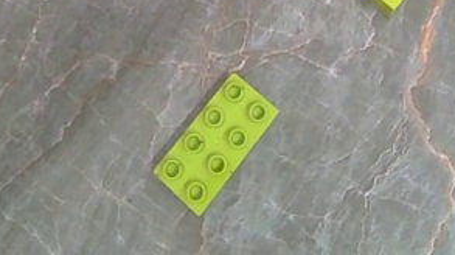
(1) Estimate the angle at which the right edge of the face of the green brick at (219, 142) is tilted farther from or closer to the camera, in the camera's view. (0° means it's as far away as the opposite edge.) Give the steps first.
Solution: Normal (right, down, forward): (-0.08, -0.04, -1.00)
Result: Closer to the camera by 5°.
